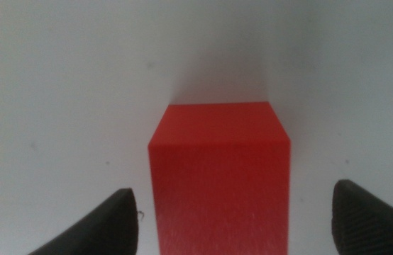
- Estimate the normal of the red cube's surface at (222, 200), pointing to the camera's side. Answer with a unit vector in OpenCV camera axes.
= x=-0.07, y=0.27, z=-0.96
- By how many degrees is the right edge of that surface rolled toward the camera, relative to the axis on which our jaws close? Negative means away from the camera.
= -1
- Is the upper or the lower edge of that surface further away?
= lower
